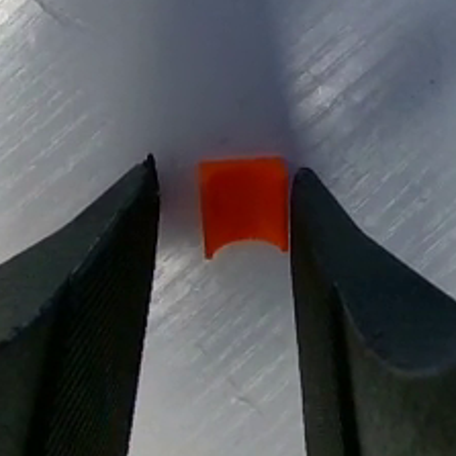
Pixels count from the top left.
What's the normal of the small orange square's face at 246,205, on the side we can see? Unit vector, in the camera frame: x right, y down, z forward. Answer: [0.04, 0.38, -0.92]
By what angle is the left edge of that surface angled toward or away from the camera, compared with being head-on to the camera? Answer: 4 deg toward the camera
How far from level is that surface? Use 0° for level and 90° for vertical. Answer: 4 deg
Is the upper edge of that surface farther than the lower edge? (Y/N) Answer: N
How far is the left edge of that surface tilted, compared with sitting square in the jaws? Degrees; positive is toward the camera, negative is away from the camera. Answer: 4
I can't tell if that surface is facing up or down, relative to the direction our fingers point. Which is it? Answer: up
